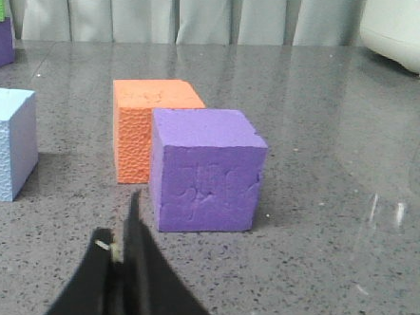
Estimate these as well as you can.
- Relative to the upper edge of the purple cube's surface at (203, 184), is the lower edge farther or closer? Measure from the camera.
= Farther.
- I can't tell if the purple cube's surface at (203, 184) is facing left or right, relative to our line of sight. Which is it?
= Right.
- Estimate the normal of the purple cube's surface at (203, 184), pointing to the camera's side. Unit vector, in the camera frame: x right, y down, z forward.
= (0.21, 0.45, -0.87)
